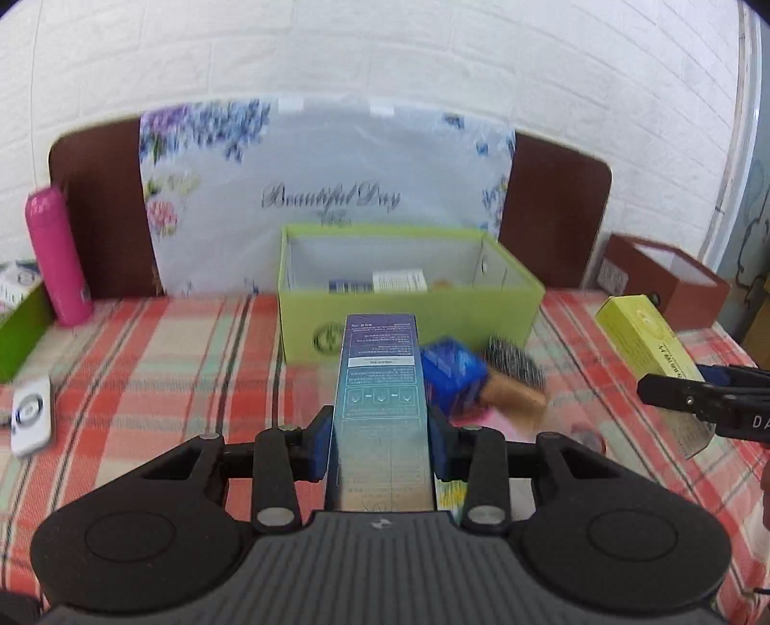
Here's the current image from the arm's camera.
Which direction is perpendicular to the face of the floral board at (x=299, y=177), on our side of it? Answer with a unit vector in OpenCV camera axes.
[0.21, 0.54, -0.81]
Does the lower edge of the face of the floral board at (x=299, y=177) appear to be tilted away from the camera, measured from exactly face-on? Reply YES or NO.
YES
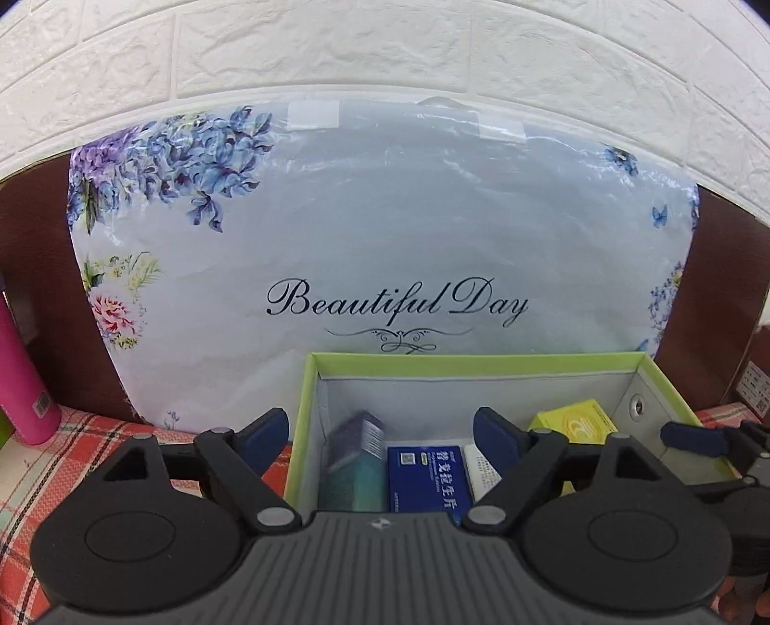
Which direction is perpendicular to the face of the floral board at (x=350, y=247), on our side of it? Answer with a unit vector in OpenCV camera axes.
[0.04, 0.46, -0.89]
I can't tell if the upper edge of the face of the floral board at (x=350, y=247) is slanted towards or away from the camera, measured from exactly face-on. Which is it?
towards
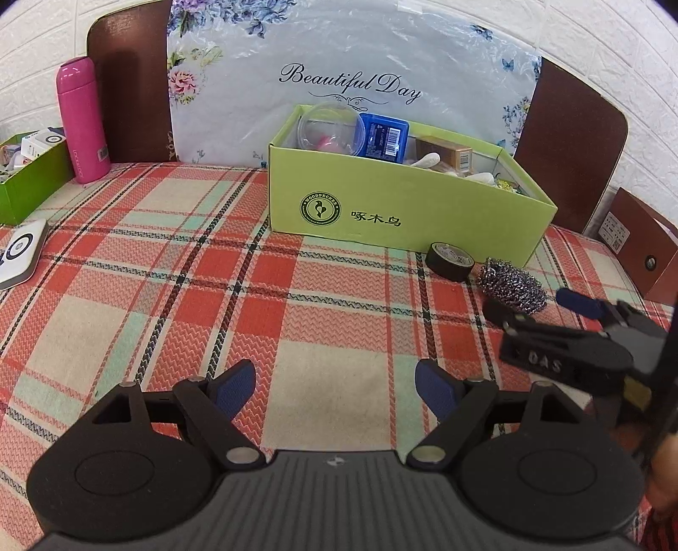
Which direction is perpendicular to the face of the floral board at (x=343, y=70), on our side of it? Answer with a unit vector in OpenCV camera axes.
[-0.04, 0.67, -0.74]
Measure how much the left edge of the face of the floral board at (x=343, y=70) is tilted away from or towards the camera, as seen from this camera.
1° away
